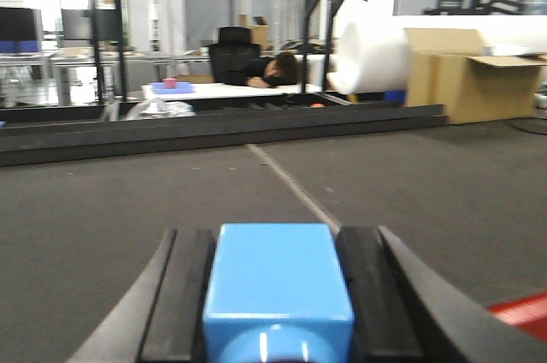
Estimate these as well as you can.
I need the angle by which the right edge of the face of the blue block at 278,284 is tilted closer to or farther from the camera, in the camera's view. 4 degrees farther
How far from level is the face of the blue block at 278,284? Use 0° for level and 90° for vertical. 4 degrees
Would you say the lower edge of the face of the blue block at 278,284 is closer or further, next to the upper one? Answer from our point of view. Closer
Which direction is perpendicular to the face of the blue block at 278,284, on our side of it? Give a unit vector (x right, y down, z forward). (0.03, -0.90, -0.44)
